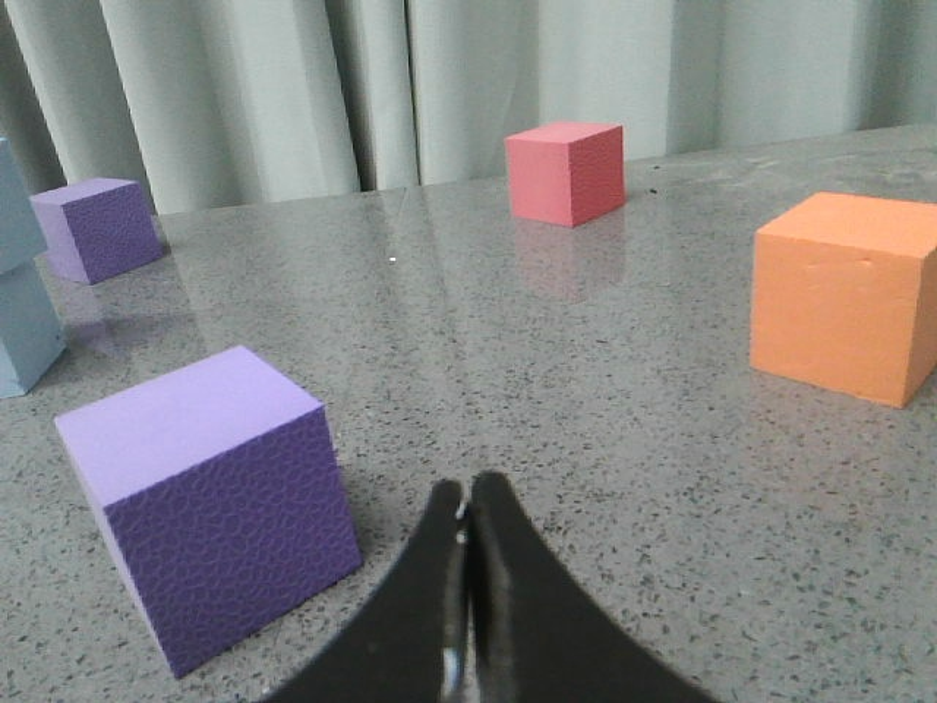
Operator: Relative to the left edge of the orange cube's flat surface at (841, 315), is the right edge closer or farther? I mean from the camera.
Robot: closer
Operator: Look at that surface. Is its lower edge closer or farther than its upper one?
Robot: farther
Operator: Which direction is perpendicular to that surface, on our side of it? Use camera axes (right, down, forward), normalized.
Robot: (-0.71, 0.40, -0.58)
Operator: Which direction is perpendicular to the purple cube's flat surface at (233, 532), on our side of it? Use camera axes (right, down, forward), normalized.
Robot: (0.62, 0.27, -0.74)
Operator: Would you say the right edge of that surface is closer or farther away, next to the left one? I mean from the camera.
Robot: farther away
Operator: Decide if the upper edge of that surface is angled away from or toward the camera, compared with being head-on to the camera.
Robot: toward
